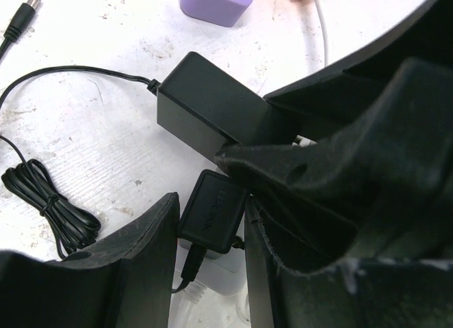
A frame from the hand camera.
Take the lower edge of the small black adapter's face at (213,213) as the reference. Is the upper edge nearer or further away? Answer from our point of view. Further away.
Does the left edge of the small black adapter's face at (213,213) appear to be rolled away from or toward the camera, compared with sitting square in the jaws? Toward the camera.
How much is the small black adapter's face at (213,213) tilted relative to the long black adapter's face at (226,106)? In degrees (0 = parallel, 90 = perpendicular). 2 degrees.
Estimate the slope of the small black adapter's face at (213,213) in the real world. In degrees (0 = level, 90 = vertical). 14 degrees.
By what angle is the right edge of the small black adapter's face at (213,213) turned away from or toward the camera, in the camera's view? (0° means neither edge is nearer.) 8 degrees away from the camera.
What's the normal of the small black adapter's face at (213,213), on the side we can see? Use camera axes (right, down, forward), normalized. (0.17, -0.31, -0.94)
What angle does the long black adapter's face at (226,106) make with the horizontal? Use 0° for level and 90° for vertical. 12 degrees.
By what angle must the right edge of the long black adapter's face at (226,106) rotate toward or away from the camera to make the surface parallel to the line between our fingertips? Turn it 10 degrees toward the camera.
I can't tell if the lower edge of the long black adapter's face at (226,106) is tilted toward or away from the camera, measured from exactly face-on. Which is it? Toward the camera.
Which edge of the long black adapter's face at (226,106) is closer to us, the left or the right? The left edge.
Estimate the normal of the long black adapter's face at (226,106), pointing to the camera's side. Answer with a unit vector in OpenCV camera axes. (0.18, -0.27, -0.95)
